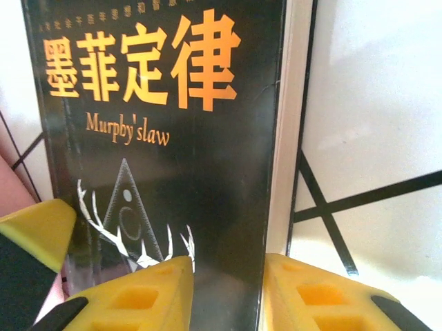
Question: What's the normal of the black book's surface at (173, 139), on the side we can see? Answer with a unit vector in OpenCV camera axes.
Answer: (-0.55, 0.22, -0.81)

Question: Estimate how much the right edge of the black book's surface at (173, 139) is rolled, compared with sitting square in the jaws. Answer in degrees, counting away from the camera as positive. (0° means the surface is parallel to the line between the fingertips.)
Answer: -33

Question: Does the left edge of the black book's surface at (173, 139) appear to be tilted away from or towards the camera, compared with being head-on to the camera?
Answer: away

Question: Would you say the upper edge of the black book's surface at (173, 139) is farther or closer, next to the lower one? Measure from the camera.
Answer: closer

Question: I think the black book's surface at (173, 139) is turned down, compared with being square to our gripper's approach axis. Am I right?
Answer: no

